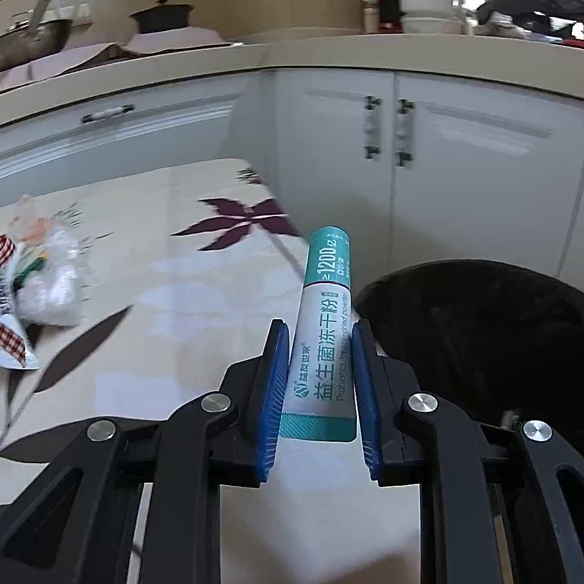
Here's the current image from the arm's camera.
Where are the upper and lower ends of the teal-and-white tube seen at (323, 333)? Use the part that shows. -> (331, 226) and (314, 440)
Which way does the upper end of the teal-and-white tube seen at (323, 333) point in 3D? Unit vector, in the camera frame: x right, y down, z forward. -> x=0.12, y=-0.77, z=0.63
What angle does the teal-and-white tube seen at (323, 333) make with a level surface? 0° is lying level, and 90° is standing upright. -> 14 degrees
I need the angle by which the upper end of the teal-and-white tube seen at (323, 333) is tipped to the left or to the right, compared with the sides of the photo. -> 5 degrees to the right
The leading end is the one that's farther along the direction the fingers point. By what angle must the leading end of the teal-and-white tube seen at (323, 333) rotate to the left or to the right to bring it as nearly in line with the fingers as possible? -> turn it 4 degrees to the left
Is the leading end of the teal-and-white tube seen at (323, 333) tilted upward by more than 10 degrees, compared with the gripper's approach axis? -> yes
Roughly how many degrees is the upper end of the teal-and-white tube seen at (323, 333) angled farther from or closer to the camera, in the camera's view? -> 36 degrees farther from the camera
